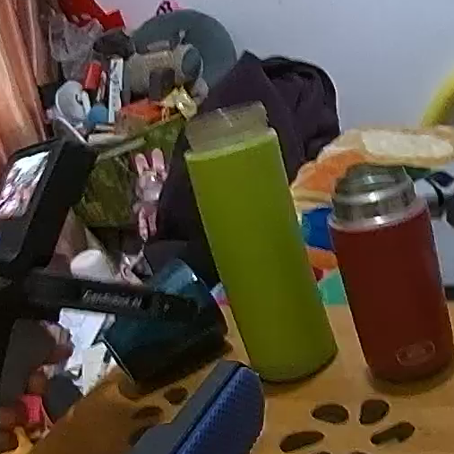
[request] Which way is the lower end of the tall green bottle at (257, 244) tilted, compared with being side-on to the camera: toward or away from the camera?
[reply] Away.
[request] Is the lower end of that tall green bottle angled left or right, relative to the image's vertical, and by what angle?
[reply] Right by 15 deg.
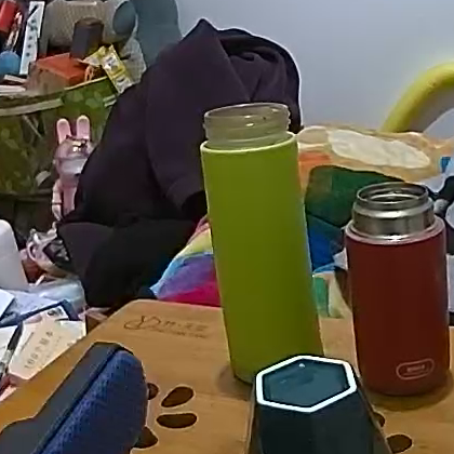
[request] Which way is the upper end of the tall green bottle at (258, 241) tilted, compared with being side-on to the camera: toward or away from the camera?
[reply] Toward.
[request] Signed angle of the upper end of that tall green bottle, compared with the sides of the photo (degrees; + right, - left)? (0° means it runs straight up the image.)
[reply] -7
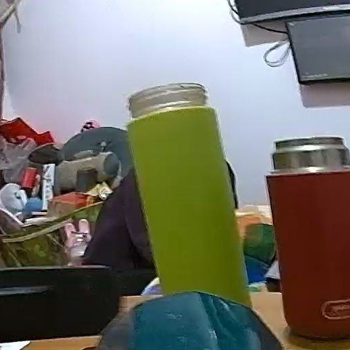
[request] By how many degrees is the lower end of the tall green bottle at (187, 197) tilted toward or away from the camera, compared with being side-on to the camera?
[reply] Away by 4 deg.
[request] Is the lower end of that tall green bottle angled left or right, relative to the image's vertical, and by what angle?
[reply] Right by 13 deg.
